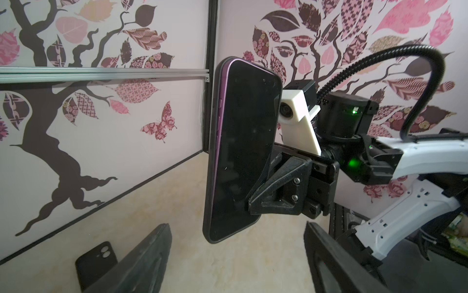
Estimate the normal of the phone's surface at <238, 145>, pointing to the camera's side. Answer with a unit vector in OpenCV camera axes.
x=0.62, y=0.23, z=-0.75

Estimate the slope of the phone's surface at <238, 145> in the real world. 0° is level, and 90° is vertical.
78°.

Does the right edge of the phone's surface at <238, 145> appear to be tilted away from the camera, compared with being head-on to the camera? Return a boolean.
True

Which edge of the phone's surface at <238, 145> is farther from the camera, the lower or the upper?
The lower edge.

